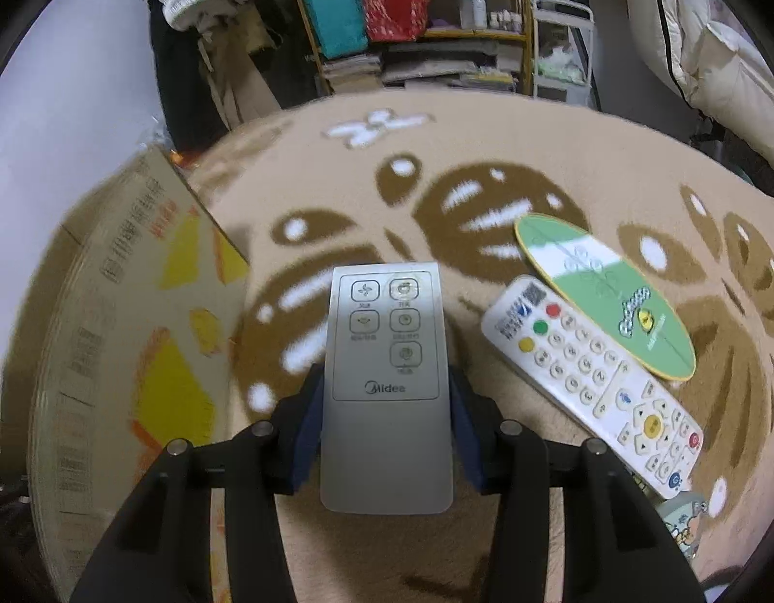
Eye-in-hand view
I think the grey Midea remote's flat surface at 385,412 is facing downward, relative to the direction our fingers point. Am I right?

no

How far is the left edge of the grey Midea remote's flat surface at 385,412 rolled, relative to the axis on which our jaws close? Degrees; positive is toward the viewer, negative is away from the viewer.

-8

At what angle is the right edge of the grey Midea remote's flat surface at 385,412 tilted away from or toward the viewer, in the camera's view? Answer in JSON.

{"direction": "toward", "degrees": 8}

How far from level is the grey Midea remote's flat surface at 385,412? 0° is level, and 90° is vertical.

5°

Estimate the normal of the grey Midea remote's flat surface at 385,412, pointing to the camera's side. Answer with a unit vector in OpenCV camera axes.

[-0.13, -0.41, -0.90]

